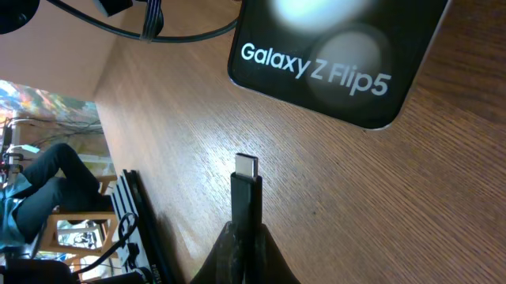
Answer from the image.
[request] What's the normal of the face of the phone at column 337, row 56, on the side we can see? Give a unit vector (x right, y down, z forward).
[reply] x=-0.49, y=0.11, z=-0.86
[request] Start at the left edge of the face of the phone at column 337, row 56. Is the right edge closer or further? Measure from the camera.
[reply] Closer
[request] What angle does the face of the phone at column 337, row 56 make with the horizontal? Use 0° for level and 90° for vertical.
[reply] 19 degrees
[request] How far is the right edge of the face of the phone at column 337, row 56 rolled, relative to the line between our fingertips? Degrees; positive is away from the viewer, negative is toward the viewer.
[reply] -29
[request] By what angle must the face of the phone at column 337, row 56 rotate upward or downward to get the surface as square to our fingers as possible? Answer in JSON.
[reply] {"turn": "down", "degrees": 17}
